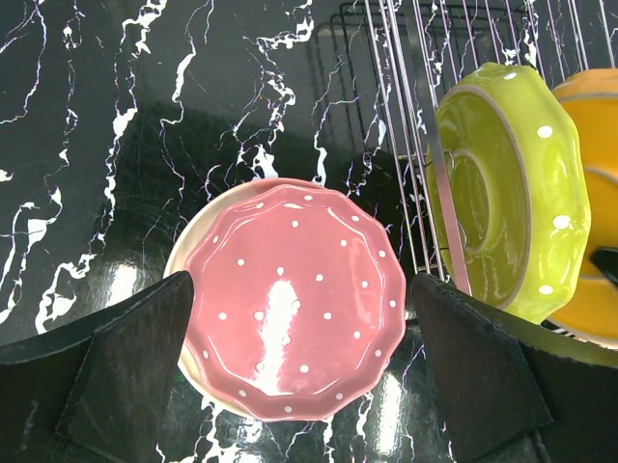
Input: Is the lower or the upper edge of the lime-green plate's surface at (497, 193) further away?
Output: the lower edge
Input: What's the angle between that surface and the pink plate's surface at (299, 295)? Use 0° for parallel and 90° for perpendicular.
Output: 76 degrees
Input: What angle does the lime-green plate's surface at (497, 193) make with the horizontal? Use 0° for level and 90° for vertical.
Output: 77 degrees
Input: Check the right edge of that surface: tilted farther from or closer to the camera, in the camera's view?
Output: closer to the camera
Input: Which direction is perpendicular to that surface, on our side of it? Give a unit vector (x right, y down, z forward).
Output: x=-0.98, y=0.17, z=-0.08
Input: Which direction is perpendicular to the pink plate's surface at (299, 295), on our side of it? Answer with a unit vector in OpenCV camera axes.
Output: x=0.30, y=-0.07, z=-0.95
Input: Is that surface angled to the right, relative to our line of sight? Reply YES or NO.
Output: YES
